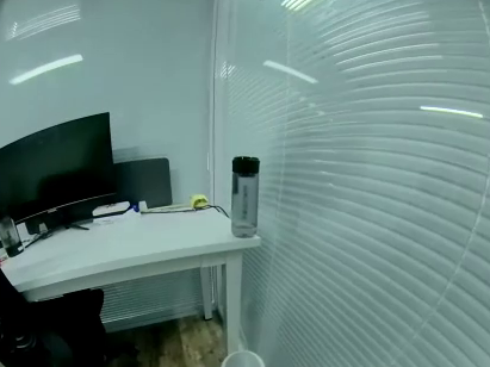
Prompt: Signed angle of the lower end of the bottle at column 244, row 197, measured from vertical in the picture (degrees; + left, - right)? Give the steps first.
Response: Ends: lower column 244, row 236; upper column 245, row 156
Result: 1

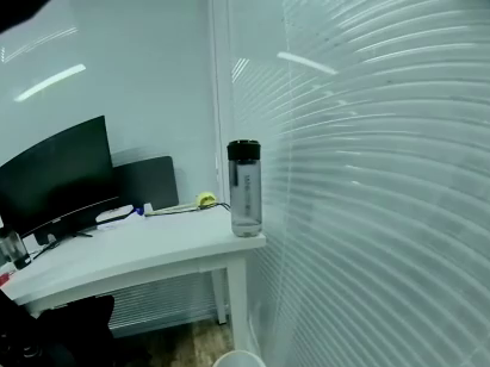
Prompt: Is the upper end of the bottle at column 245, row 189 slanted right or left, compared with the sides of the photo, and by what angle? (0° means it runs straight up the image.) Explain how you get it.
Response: Ends: upper column 243, row 139; lower column 246, row 236
Result: Left by 2°

